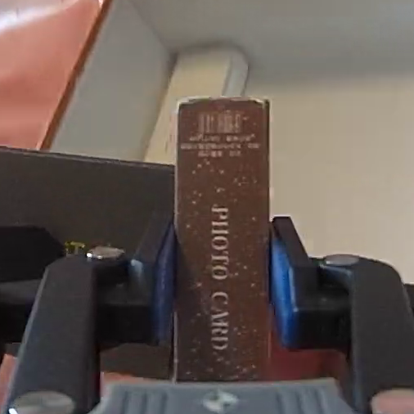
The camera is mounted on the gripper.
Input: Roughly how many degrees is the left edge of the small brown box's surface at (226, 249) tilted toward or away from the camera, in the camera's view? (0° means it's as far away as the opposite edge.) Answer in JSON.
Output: {"direction": "away", "degrees": 4}
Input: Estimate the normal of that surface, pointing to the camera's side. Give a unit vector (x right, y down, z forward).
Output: [-0.10, -0.02, -1.00]
